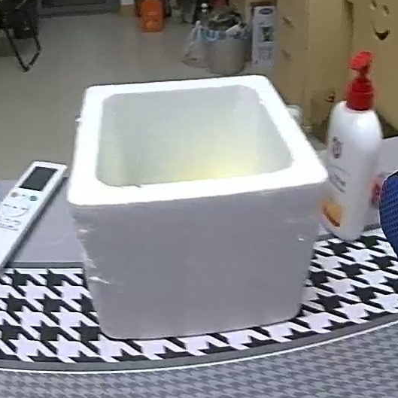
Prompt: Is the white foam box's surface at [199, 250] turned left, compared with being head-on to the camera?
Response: no

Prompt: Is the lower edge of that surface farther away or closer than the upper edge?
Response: farther away

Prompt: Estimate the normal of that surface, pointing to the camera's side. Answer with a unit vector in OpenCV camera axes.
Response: [0.14, 0.62, -0.77]

